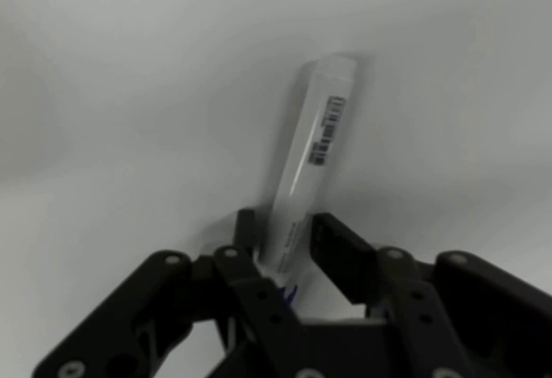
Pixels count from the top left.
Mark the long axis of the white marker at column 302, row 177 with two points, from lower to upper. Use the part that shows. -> column 267, row 290 and column 340, row 56
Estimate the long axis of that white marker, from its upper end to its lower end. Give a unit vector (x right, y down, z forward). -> x=-0.26, y=0.92, z=0.28
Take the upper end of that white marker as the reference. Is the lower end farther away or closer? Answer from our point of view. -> Farther away
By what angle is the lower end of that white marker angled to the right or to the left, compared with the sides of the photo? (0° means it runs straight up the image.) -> 17° left
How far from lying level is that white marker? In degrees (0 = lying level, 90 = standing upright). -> 2°
